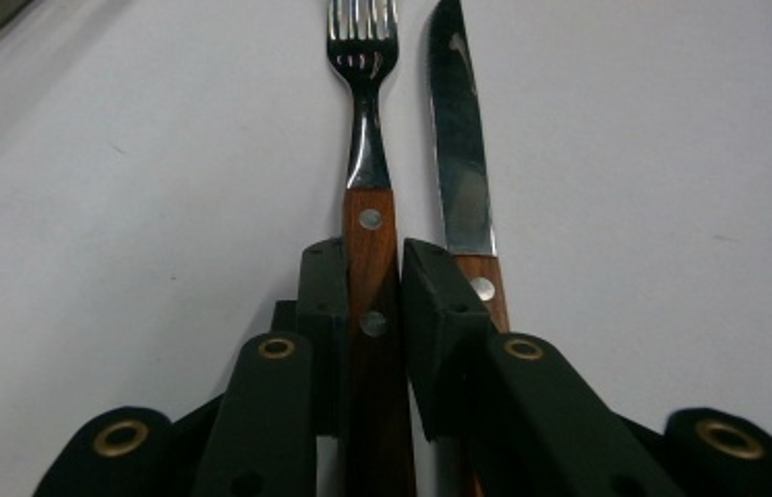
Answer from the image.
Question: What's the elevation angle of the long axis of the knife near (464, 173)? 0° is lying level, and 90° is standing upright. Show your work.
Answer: Ends: upper (437, 2); lower (488, 332)
Axis, lower to upper (right, down, forward): (-0.05, -0.89, 0.45)
Up: (0.12, -0.42, -0.90)
Result: 2°

